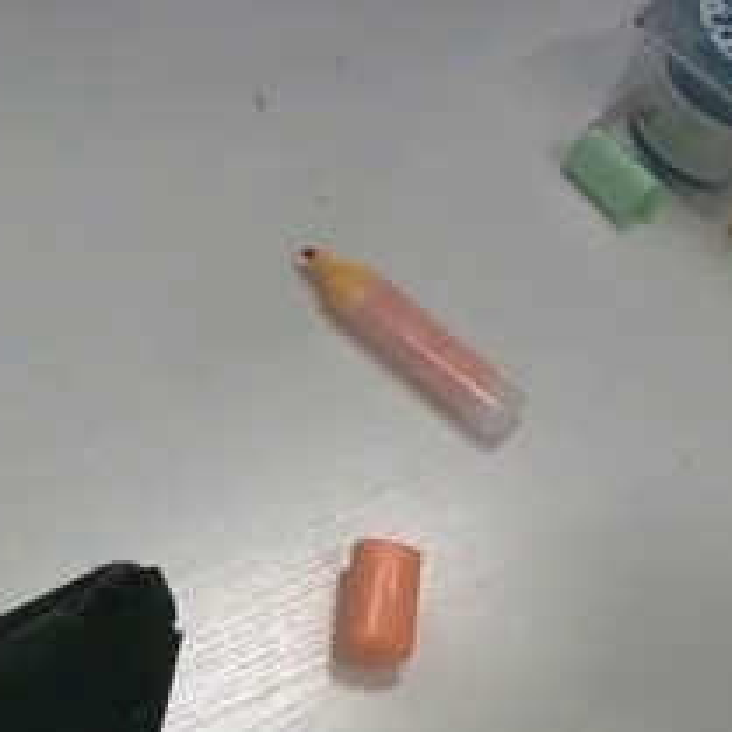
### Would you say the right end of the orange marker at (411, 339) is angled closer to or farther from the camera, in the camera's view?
Closer to the camera.

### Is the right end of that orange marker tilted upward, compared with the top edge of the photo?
No.

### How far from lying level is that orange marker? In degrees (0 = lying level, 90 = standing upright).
0 degrees.

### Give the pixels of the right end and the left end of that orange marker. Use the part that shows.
(514, 425) and (304, 251)

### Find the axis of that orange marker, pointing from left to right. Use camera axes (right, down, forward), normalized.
[0.75, 0.63, -0.22]

